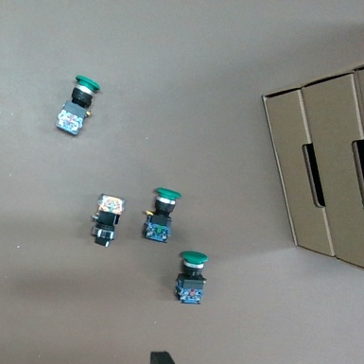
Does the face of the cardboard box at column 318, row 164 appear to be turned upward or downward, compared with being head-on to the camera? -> Downward
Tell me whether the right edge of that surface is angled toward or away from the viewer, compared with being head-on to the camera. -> Toward the viewer
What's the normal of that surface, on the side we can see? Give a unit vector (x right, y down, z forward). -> [-0.91, 0.30, -0.29]
